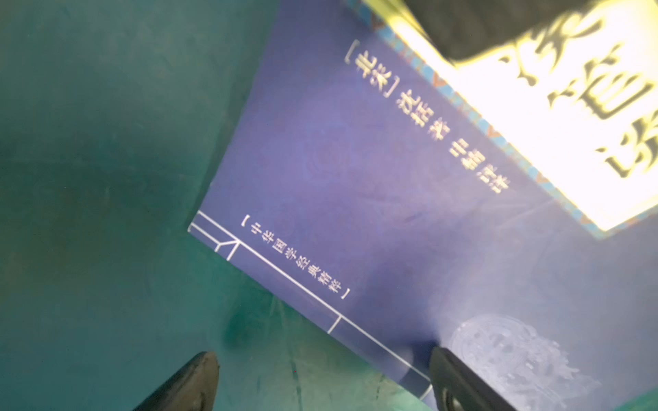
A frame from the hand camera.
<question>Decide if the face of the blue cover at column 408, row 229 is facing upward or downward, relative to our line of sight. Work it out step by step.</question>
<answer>Normal (right, down, forward): x=-0.02, y=0.19, z=-0.98
Result: down</answer>
